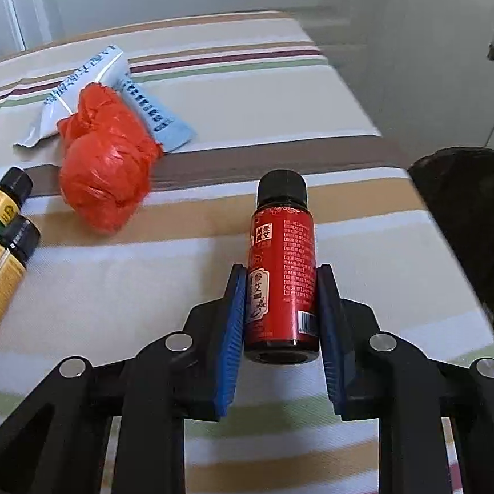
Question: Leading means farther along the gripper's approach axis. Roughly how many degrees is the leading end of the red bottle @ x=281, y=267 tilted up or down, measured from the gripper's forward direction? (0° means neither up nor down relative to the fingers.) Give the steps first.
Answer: Ends: upper x=282, y=169; lower x=279, y=364
Axis, lower to upper (right, down, forward): (0.07, -0.84, 0.53)
Fingers: (0.09, -0.41, 0.91)
Result: 33° up.

